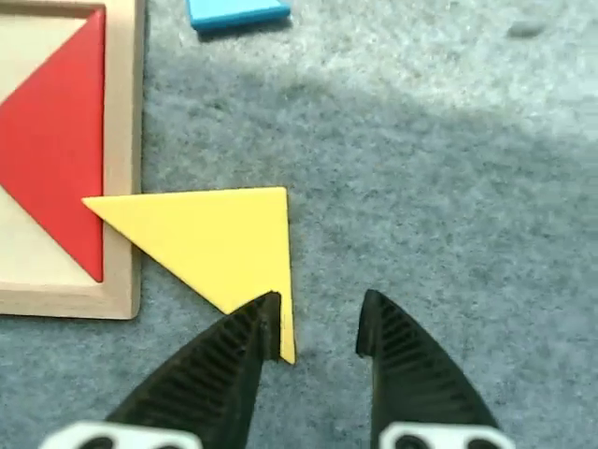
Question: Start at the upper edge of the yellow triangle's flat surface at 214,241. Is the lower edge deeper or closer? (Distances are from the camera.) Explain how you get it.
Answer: Normal (right, down, forward): (0.06, 0.11, -0.99)
Result: Deeper.

